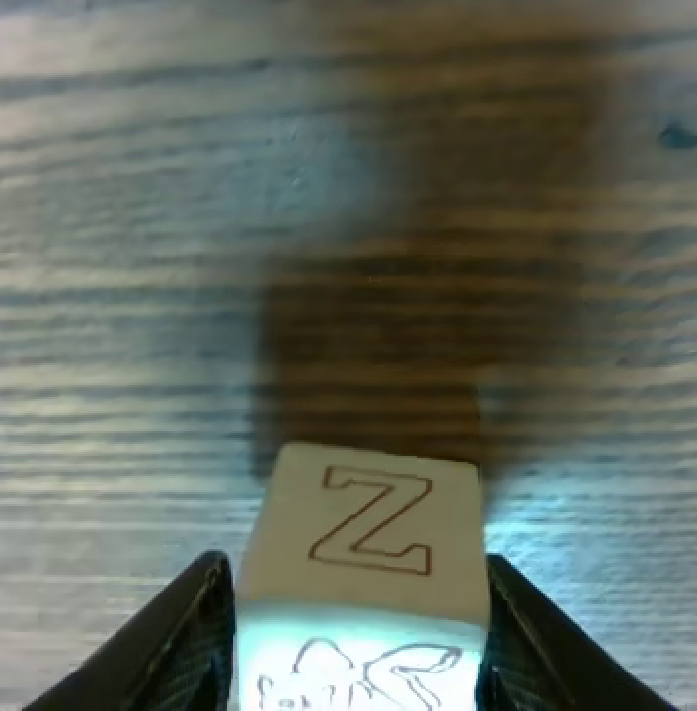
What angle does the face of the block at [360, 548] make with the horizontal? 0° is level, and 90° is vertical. 88 degrees
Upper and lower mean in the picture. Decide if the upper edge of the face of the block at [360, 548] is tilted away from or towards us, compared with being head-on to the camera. away from us
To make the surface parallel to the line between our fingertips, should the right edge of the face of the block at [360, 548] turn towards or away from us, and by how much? turn it 5 degrees towards us
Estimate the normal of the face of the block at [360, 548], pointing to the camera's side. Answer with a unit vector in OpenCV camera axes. [0.10, -0.87, -0.49]
